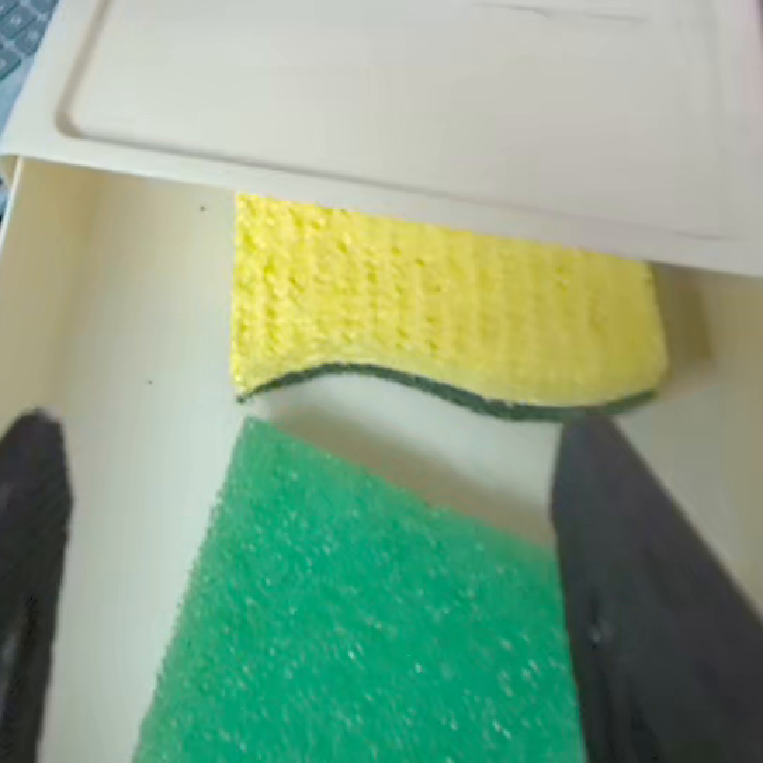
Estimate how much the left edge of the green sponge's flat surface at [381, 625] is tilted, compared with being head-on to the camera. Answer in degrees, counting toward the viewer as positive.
0
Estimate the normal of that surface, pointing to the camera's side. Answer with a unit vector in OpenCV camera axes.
[0.01, -0.18, -0.98]
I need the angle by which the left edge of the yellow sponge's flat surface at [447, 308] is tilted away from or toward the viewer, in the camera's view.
Toward by 3°.
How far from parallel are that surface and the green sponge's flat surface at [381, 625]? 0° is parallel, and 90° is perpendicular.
4°.
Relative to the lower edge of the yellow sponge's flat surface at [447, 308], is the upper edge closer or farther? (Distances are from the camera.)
Farther.
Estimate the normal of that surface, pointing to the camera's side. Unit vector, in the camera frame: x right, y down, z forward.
[-0.01, -0.24, -0.97]
